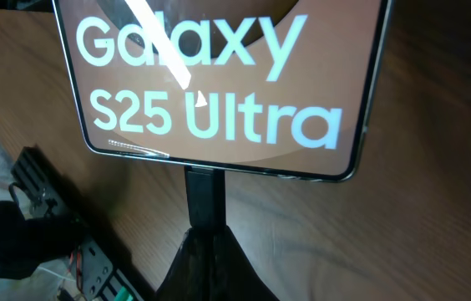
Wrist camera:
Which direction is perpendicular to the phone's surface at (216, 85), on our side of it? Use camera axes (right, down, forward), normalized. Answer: (-0.18, 0.37, -0.91)
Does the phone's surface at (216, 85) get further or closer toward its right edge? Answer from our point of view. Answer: closer
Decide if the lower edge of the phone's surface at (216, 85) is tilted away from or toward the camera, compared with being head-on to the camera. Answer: away from the camera
